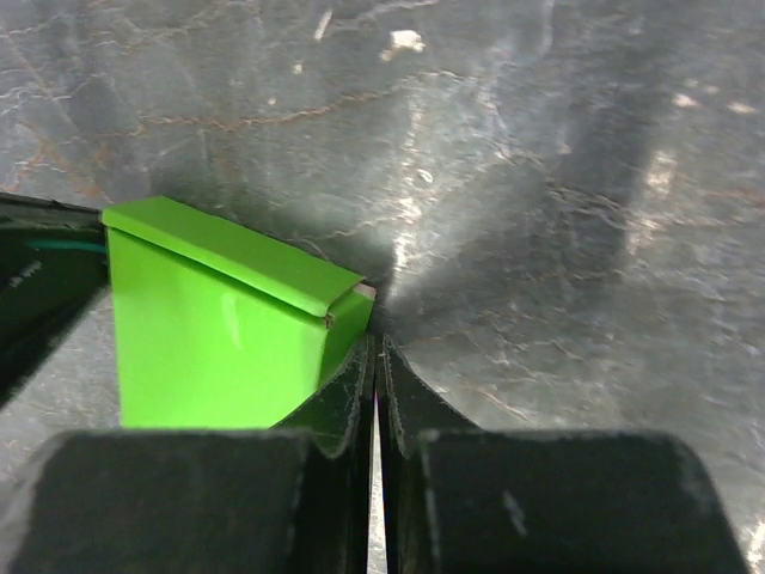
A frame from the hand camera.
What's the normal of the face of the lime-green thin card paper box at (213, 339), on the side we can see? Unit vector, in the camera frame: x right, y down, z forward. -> x=-0.38, y=0.34, z=-0.86
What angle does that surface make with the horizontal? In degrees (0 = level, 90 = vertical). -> 2°
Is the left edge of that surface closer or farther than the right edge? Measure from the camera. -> Farther
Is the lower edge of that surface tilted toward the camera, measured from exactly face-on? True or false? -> False
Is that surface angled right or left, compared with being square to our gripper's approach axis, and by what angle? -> Left by 26°
